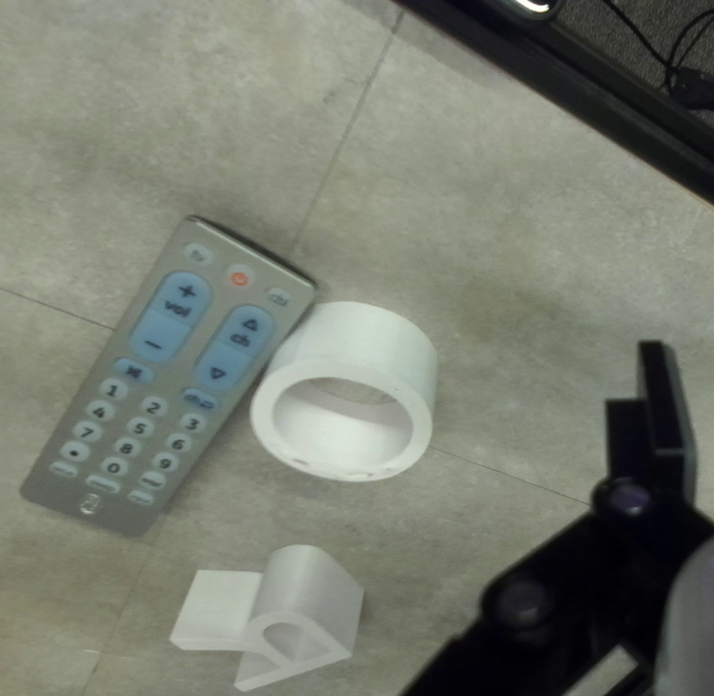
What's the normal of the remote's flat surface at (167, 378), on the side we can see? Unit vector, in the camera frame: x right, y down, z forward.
(-0.14, 0.53, -0.83)
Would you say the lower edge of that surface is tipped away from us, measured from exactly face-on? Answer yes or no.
yes
